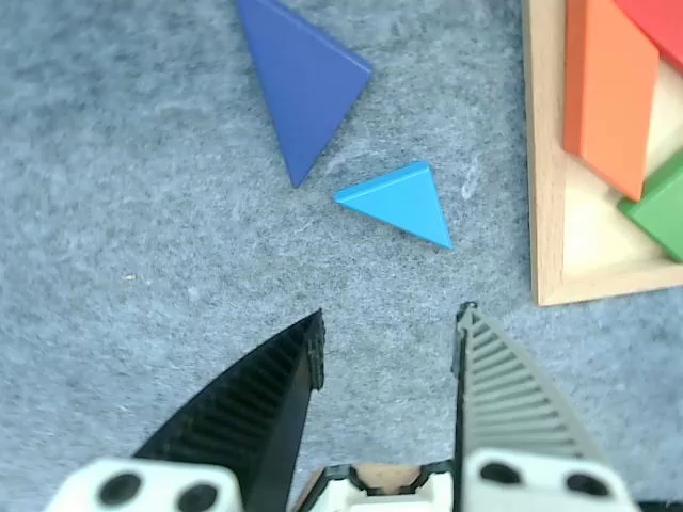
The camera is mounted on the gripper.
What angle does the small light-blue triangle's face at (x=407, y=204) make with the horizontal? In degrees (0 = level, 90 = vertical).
2°
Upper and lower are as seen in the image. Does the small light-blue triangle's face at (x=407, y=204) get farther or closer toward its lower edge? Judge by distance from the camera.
farther
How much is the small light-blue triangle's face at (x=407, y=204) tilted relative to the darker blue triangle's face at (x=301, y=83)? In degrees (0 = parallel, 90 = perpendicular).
3°
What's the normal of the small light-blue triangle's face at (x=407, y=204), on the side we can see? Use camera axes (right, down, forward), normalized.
(0.00, 0.53, -0.85)
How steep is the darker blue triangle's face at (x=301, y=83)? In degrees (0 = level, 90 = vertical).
2°
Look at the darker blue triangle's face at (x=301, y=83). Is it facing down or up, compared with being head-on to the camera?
down
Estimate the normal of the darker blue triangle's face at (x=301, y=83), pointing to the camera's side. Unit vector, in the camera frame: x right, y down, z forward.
(0.01, 0.57, -0.82)
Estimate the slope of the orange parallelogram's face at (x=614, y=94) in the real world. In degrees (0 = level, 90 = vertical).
1°
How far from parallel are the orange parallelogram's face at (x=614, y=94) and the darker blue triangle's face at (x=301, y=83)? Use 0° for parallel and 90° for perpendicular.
1°
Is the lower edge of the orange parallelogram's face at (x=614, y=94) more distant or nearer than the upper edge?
more distant
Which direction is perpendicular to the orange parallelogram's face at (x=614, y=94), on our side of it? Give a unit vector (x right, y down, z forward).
(-0.01, 0.57, -0.82)
